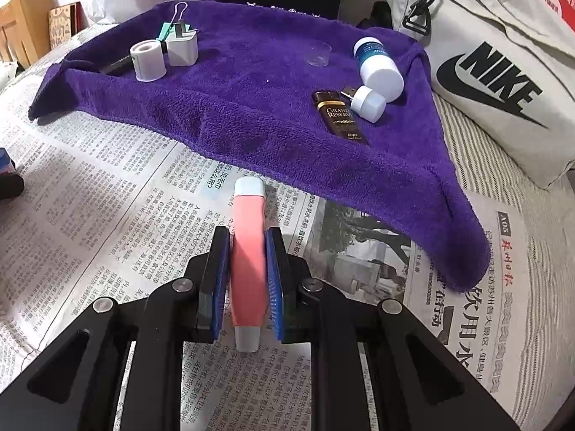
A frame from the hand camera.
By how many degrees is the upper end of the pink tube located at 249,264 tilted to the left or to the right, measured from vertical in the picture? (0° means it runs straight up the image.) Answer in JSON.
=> {"direction": "right", "degrees": 1}
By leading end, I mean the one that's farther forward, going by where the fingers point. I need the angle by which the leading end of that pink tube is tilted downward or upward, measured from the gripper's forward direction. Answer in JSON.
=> {"direction": "up", "degrees": 39}
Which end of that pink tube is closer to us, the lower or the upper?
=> Lower.
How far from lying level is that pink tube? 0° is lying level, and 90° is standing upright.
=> 4°.
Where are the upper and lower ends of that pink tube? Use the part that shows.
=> 250,176 and 247,351
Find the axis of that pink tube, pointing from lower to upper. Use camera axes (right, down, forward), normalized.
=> (-0.06, -0.90, 0.43)
